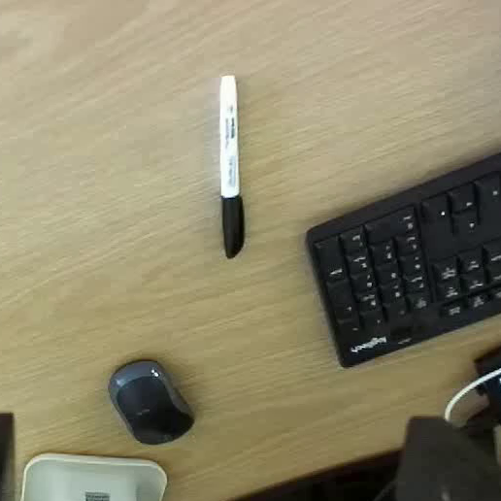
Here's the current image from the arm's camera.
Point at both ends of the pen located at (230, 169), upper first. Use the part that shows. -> (225, 76) and (234, 257)
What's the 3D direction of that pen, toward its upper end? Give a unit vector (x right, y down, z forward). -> [-0.05, -0.90, -0.43]
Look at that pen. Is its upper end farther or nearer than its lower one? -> Nearer.
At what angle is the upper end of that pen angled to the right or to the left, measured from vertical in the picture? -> To the left by 3°.
